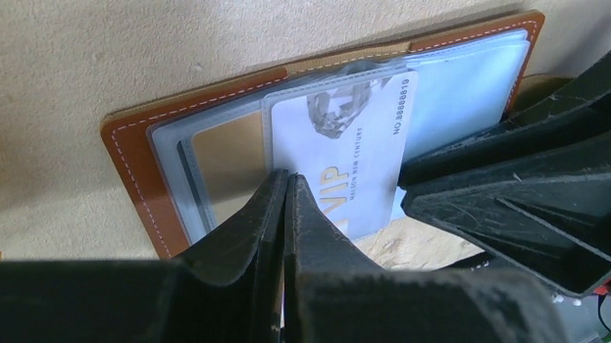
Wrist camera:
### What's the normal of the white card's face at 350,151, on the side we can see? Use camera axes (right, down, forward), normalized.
[0.35, 0.66, -0.66]

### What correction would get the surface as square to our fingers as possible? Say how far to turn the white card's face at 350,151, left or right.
Turn it 21° left

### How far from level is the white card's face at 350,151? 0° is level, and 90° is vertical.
3°

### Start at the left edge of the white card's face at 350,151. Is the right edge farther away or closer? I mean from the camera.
Farther away

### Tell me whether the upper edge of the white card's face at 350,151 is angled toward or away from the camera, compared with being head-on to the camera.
Toward

